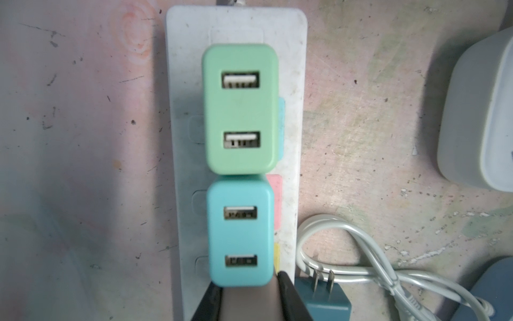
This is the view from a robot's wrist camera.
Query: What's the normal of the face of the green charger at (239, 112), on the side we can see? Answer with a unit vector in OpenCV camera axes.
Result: x=0.06, y=0.06, z=-1.00
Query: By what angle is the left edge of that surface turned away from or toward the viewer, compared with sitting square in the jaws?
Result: Toward by 1 deg.
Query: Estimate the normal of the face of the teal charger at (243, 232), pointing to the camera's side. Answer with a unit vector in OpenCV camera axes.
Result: x=0.07, y=0.07, z=-1.00
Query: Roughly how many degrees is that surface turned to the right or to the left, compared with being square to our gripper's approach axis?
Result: Right by 1 deg.
